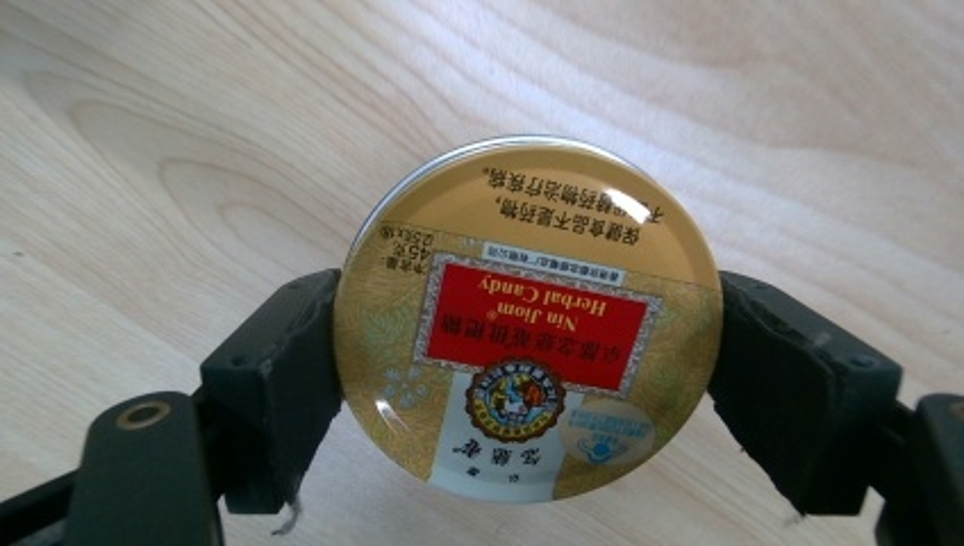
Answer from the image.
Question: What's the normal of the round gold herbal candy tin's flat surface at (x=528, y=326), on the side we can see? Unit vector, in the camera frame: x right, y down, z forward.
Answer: [0.03, 0.30, -0.96]

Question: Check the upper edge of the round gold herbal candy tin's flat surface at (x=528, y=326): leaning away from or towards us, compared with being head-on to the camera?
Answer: towards us

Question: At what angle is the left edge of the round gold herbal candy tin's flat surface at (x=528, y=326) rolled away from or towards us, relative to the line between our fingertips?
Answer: 1° towards us

